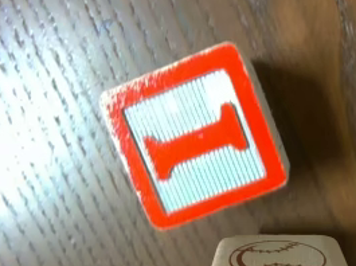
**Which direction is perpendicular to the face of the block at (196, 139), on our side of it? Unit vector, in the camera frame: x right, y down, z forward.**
(-0.24, 0.05, -0.97)

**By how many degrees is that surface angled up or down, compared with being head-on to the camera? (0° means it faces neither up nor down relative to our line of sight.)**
Down by 4°.

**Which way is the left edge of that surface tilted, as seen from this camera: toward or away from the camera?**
Away.

